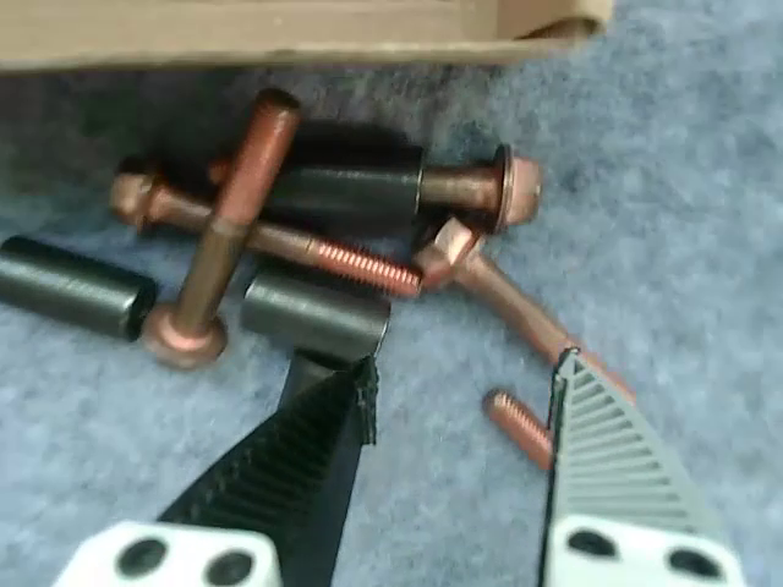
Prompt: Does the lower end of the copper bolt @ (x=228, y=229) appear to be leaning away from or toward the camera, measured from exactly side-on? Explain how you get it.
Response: Ends: lower (x=169, y=364); upper (x=286, y=94)
Axis, upper to lower (right, down, forward): (-0.48, 0.74, 0.48)
Result: Away from the camera.

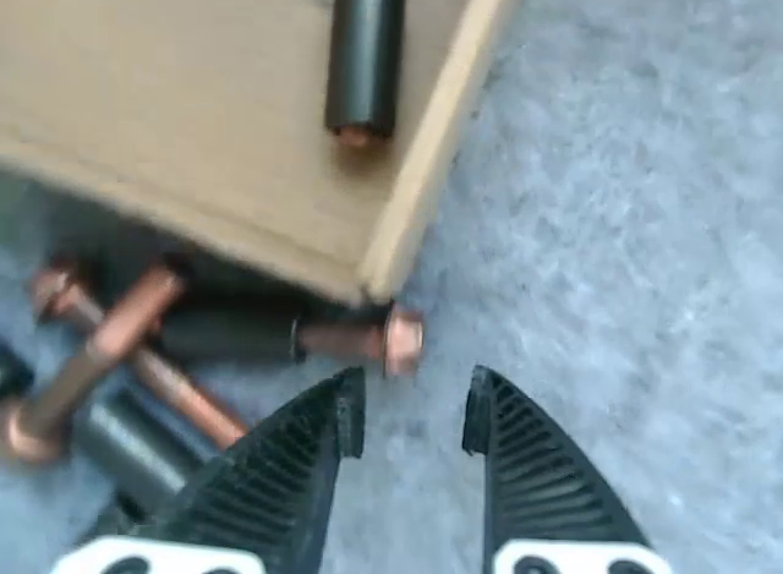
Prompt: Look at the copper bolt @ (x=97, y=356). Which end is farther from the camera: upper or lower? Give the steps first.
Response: Ends: upper (x=174, y=273); lower (x=11, y=453)
Axis, lower to upper (right, down, forward): (0.70, -0.66, -0.28)
Result: The lower end.

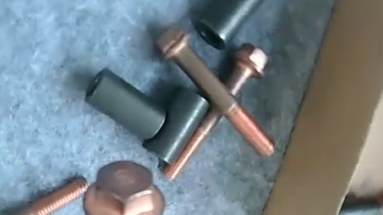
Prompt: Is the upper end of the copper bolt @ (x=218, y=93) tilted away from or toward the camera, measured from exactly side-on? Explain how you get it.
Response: Ends: upper (x=164, y=32); lower (x=270, y=154)
Axis, lower to upper (right, down, forward): (-0.67, -0.73, -0.15)
Result: Toward the camera.

